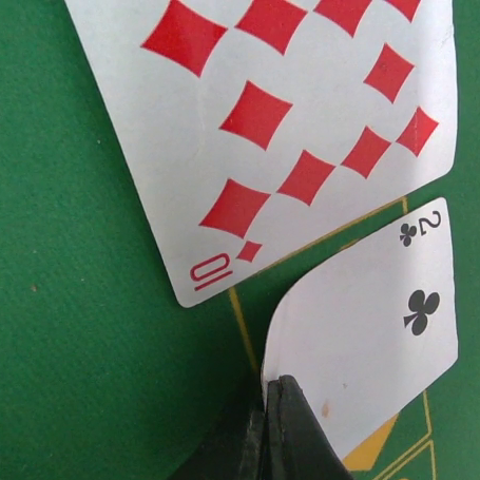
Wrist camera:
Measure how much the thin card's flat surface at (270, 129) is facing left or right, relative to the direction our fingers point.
right by 33 deg
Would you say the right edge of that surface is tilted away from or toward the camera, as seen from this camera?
away from the camera
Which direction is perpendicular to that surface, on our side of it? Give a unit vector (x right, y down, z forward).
(0.47, 0.22, -0.85)
